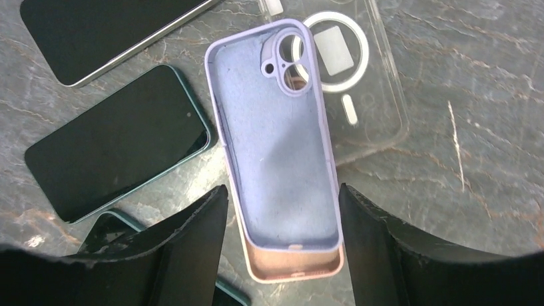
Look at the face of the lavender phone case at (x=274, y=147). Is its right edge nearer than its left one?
Yes.

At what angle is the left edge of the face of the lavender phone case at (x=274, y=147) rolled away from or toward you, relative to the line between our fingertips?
Away from me by 21°.

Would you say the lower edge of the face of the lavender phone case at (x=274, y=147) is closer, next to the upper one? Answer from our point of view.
No.

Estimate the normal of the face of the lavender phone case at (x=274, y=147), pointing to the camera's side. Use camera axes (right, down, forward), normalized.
x=-0.40, y=0.22, z=-0.89

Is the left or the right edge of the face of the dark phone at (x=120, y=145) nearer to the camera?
The right edge.

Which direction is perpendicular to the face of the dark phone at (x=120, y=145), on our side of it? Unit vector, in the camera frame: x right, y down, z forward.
x=-0.14, y=0.12, z=-0.98

